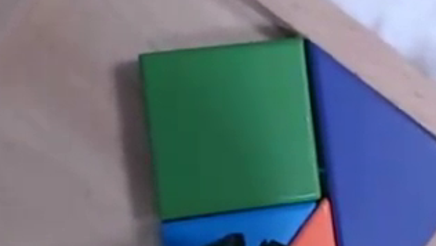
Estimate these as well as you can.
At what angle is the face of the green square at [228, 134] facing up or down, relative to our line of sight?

up by 3°

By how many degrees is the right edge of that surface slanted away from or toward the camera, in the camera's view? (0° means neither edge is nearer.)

away from the camera by 2°

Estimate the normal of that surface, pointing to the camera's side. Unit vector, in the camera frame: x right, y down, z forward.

(0.01, -0.08, -1.00)

